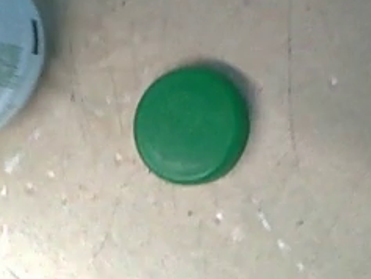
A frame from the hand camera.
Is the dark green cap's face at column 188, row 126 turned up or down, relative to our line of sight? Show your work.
Normal (right, down, forward): x=-0.20, y=-0.15, z=-0.97
Result: up
